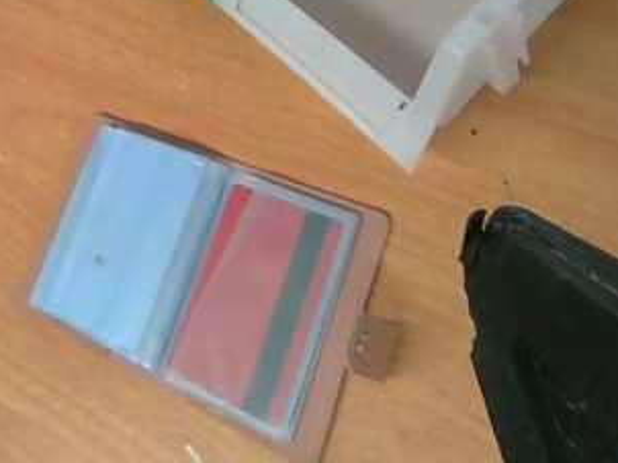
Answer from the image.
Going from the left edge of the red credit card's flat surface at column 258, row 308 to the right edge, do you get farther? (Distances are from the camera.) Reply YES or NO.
NO
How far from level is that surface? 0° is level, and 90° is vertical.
2°
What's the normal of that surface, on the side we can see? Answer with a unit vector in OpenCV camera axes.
x=-0.24, y=-0.16, z=-0.96
